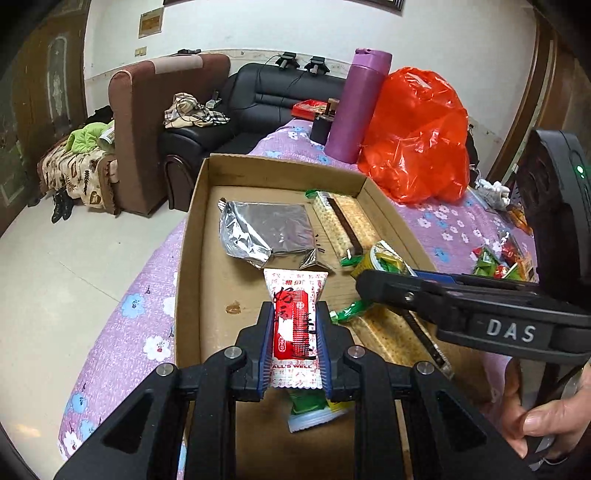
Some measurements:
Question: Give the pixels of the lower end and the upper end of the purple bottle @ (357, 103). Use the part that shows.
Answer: (338, 160) and (375, 48)

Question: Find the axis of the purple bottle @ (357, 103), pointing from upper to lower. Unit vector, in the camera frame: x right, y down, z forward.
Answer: [-0.24, 0.79, 0.57]

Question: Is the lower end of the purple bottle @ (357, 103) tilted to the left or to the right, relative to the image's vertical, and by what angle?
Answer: To the left by 18°.

